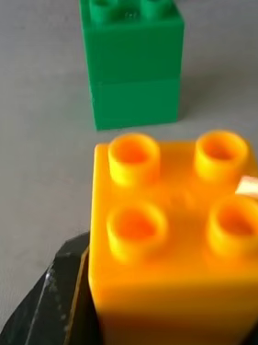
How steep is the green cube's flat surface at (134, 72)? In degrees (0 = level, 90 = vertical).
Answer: 89°
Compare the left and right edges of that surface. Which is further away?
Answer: right
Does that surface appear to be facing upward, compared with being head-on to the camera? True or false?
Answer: false
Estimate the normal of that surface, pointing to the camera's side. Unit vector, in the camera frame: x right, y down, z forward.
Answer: (0.12, 0.72, -0.68)
